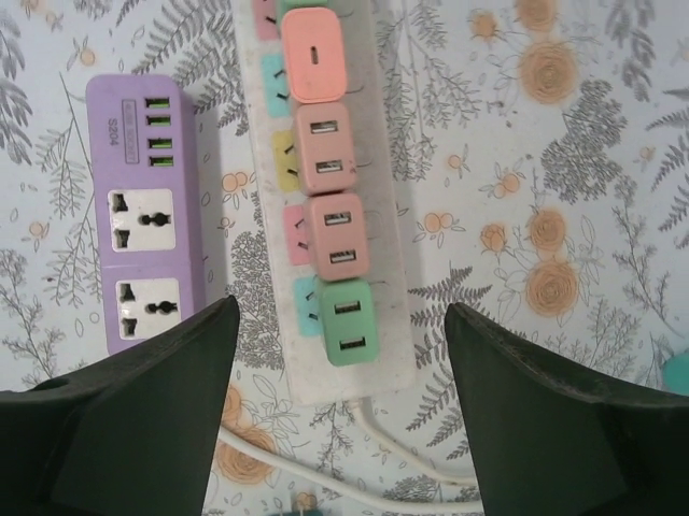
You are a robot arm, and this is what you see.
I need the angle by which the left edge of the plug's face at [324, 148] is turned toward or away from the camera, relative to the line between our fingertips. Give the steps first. Normal (right, down, forward): (0.09, 0.07, -0.99)
Line between the fingertips: (1.00, 0.00, -0.01)
Result: toward by 6 deg
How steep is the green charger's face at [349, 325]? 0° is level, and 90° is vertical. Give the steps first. Normal (right, down, forward): (0.13, 0.12, -0.98)
Up: (0.12, 0.08, -0.99)
Result: 3 deg
